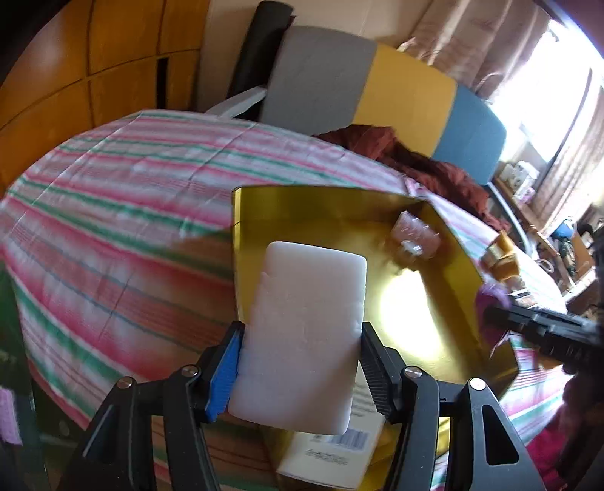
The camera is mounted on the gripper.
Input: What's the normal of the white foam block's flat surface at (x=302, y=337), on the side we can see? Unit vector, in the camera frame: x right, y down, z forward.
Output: x=0.05, y=-0.53, z=-0.85
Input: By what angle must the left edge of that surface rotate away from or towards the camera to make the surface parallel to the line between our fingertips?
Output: turn it away from the camera by 2 degrees
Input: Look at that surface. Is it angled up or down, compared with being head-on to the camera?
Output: up
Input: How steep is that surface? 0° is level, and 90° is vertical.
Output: 13 degrees
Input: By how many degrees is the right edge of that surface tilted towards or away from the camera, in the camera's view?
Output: away from the camera by 3 degrees
